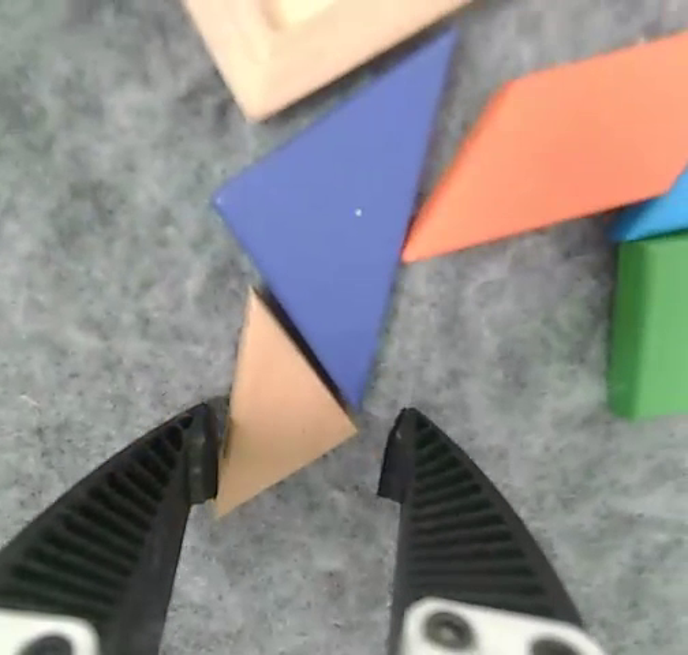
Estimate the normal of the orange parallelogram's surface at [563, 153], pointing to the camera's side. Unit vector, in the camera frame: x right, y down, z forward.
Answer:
[0.20, 0.28, -0.94]
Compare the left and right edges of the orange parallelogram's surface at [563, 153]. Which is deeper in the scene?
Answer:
Right.
